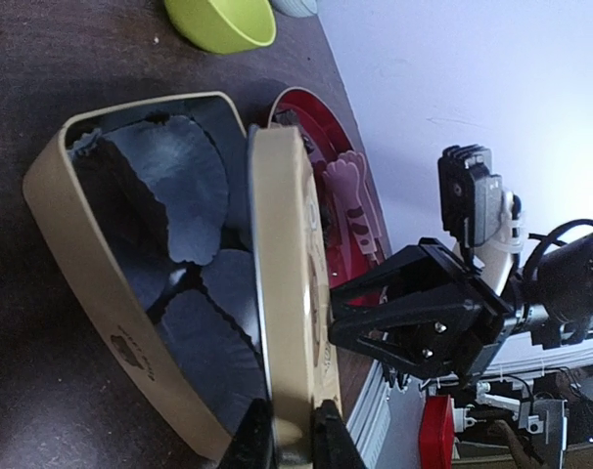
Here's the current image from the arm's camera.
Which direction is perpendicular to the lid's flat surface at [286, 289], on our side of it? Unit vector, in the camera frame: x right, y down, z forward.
(0.11, 0.06, -0.99)
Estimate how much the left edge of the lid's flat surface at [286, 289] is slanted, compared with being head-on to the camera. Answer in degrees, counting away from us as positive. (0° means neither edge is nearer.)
-5
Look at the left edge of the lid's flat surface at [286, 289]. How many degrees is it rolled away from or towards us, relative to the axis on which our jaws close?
Towards by 6 deg
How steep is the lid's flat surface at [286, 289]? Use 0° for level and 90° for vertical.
57 deg
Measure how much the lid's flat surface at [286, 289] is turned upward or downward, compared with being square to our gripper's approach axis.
Up by 19 deg
